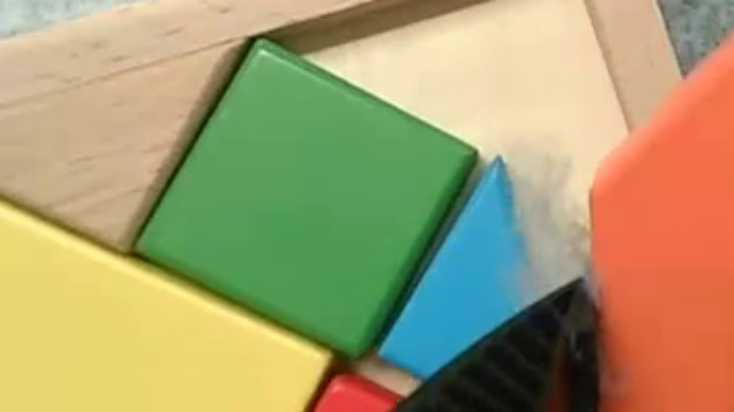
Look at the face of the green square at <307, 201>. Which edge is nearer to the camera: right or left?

right

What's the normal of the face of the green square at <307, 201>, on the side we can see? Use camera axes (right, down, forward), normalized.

x=-0.18, y=-0.03, z=-0.98

